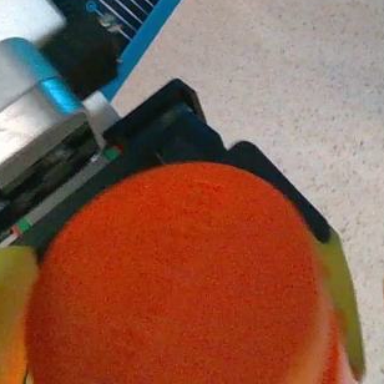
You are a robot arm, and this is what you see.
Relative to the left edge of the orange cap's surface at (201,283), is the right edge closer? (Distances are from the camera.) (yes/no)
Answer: yes
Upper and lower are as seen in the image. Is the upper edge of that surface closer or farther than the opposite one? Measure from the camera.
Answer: farther
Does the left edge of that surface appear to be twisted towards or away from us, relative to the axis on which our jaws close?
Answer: away
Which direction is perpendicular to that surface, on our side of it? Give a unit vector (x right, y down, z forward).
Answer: [-0.18, -0.57, -0.80]
